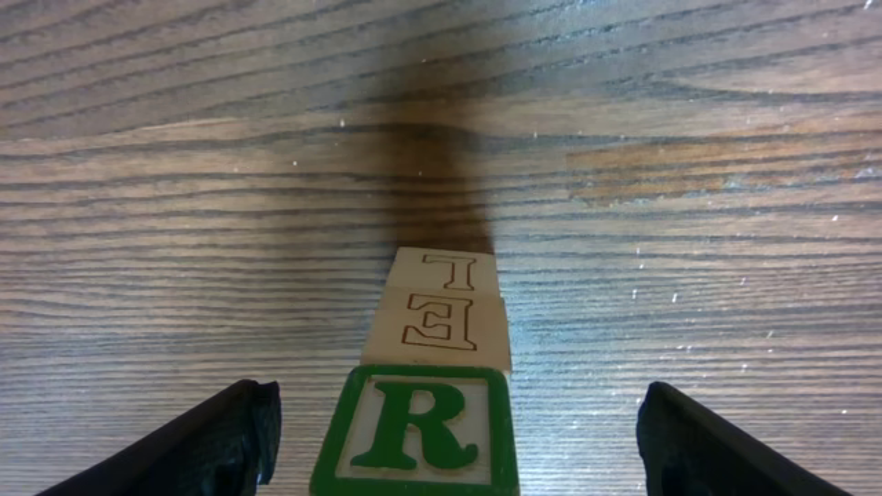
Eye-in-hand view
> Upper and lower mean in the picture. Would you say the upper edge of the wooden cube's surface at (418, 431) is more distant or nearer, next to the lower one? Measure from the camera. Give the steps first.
Normal (right, down, forward): (-0.01, -0.91, -0.41)
Result: More distant.
